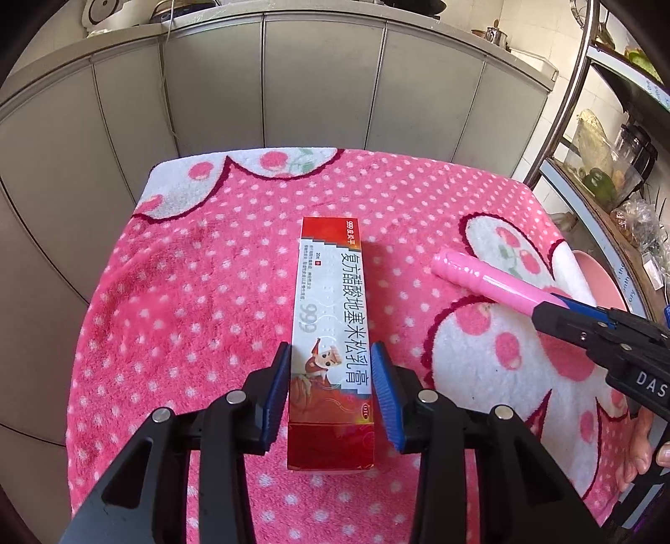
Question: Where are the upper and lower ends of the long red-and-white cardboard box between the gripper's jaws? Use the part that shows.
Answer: <327, 216> and <332, 471>

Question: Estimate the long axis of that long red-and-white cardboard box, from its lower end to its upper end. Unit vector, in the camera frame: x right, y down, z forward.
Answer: (-0.03, -0.79, 0.61)

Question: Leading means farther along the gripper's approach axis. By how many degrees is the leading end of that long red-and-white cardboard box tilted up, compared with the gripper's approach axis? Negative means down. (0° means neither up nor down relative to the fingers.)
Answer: 40

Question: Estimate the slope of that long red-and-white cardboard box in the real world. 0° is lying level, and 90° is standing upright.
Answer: 1 degree.

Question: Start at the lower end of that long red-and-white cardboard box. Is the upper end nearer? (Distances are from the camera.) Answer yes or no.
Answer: No.

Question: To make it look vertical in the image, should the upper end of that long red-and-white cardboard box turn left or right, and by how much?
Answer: Turn it right by 1 degree.

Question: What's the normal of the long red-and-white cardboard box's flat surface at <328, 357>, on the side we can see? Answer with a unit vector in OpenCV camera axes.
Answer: (0.09, -0.60, -0.79)

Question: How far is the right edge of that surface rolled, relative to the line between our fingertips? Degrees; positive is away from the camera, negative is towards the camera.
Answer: 4

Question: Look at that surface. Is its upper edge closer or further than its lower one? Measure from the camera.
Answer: Further.

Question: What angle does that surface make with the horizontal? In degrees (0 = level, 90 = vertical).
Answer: 2 degrees.

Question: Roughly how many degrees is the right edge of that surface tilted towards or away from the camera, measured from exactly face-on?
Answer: Away by 4 degrees.

